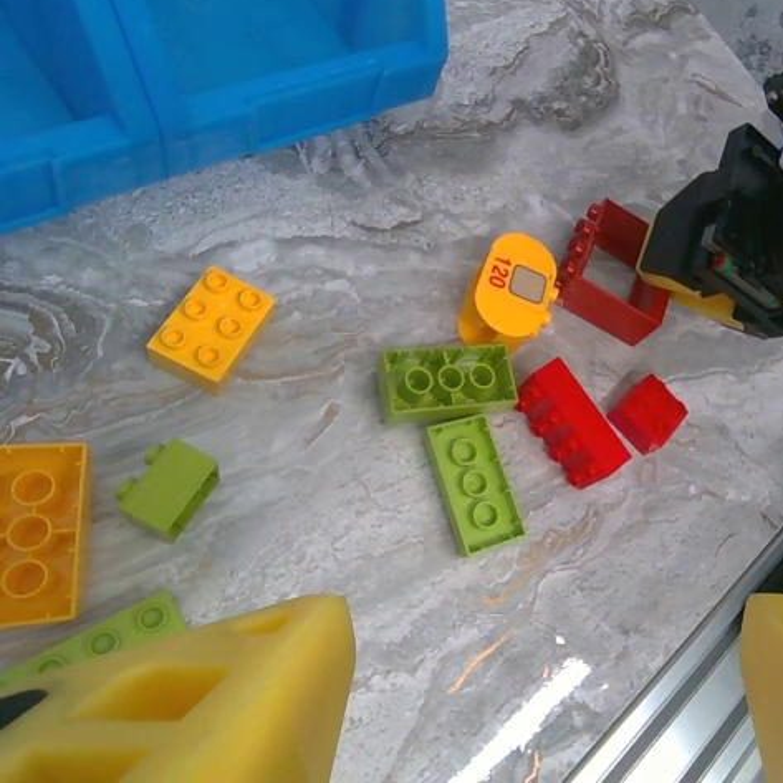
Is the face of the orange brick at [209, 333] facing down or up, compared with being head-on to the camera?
Up.
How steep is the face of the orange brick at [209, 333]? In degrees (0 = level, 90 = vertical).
1°.
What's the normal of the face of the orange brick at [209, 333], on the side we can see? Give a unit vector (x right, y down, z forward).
[0.20, -0.33, -0.92]
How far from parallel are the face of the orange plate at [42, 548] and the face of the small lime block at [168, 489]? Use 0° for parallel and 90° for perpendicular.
1°.
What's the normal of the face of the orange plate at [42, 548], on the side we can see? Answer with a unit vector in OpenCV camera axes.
[0.23, -0.33, -0.92]
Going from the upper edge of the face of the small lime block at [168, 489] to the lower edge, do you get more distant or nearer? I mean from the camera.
Nearer.
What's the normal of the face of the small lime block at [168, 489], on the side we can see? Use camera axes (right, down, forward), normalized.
[0.23, -0.30, -0.92]
